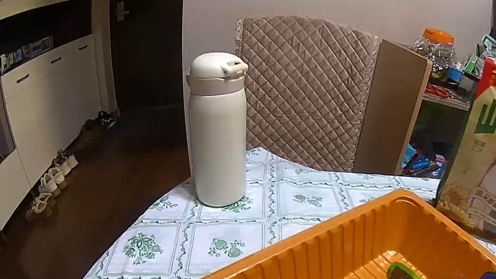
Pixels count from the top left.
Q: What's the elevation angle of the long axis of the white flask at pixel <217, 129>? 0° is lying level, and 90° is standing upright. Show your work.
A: Ends: upper <221, 51>; lower <218, 207>
Axis, lower to upper (right, down, forward): x=0.04, y=-0.90, z=-0.43
Up: x=-0.01, y=-0.90, z=-0.43
Result: 87 degrees.
